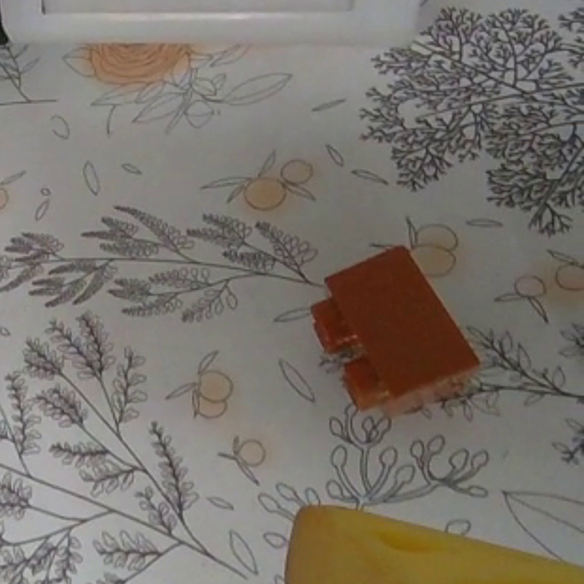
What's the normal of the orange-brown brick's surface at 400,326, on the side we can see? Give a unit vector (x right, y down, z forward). x=-0.06, y=-0.29, z=-0.95
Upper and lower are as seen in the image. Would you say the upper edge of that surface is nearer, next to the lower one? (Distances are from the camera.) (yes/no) no
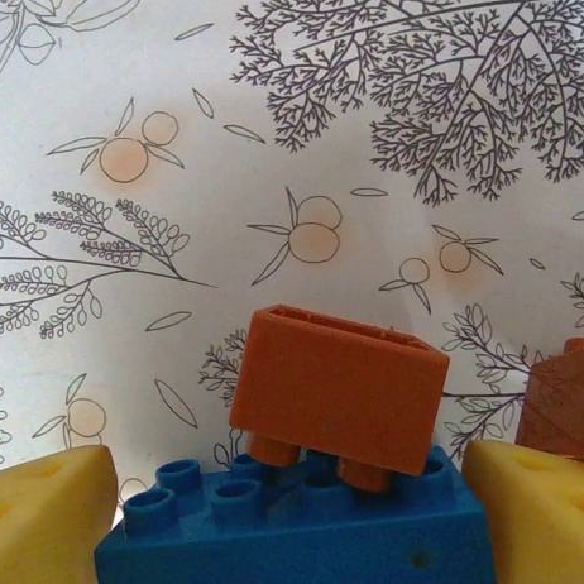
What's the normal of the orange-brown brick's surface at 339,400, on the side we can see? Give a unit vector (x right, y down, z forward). x=-0.11, y=-0.03, z=-0.99
